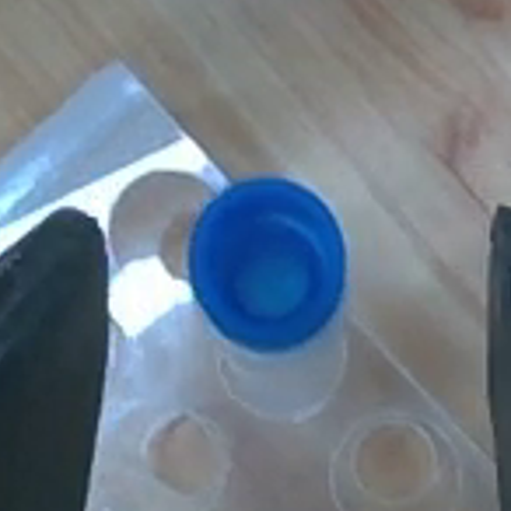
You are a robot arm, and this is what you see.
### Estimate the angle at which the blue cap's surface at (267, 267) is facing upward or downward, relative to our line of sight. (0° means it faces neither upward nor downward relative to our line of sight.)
0 deg

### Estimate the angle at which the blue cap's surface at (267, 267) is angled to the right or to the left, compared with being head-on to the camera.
0 deg

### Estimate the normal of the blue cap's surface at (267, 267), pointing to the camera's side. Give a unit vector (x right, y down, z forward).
(-0.02, 0.00, -1.00)

